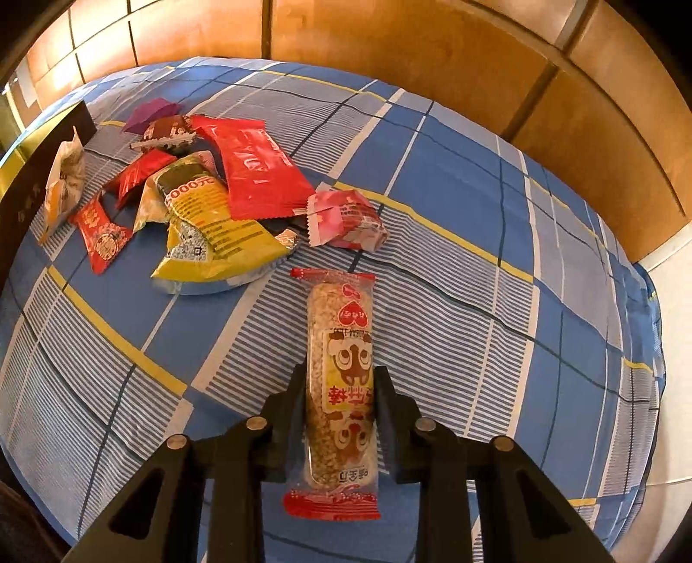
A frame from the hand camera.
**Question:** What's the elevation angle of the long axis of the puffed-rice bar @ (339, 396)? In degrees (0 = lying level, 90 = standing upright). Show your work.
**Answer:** Ends: upper (340, 269); lower (338, 521)
Axis, lower to upper (right, down, forward): [0.00, -0.91, 0.41]
Up: [0.17, -0.42, -0.89]
Result: 1 deg

